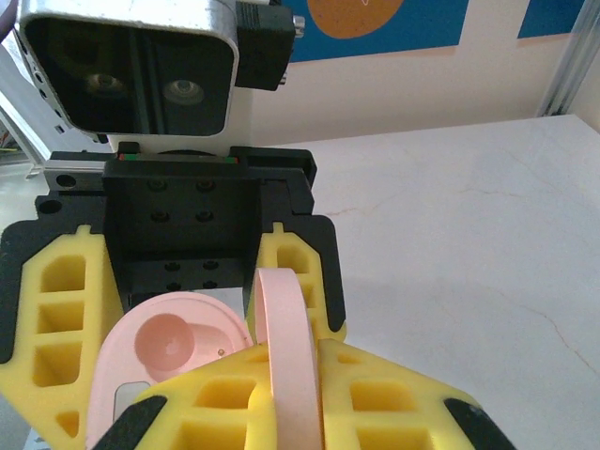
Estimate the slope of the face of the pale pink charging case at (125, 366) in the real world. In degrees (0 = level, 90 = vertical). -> 25 degrees
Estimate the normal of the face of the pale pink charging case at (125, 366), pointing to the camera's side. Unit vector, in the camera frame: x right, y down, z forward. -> x=0.19, y=-0.39, z=-0.90
